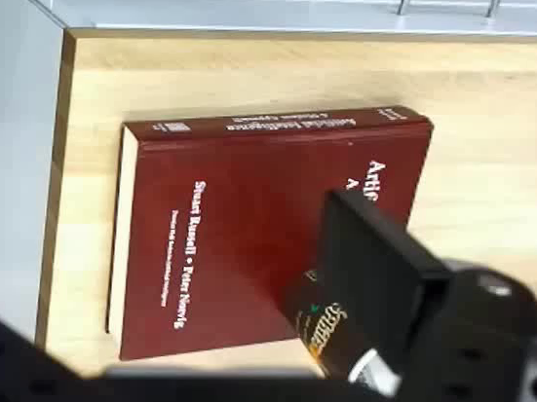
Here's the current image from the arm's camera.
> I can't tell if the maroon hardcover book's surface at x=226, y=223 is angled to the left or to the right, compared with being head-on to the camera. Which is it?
Right
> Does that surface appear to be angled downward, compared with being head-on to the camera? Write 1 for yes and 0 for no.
1
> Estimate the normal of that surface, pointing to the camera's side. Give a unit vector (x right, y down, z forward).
x=0.49, y=0.45, z=-0.74
